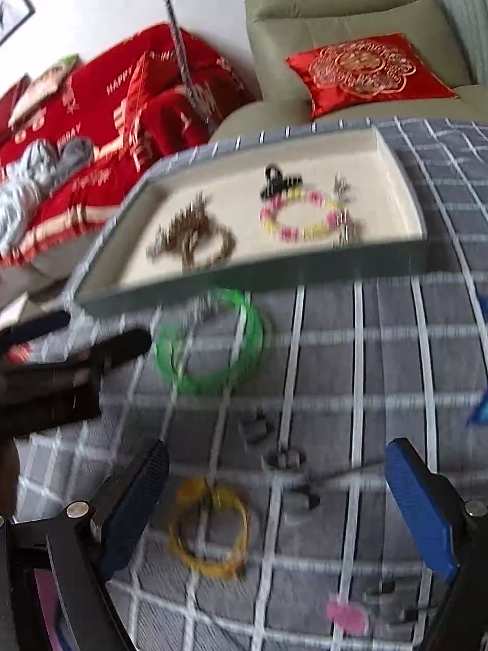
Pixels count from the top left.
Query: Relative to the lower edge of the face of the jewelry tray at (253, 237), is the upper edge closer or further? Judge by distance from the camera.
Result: Further
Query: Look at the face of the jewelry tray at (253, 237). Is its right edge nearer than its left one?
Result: Yes
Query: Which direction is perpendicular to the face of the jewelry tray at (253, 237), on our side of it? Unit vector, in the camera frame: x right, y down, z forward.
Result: [-0.35, -0.58, -0.74]
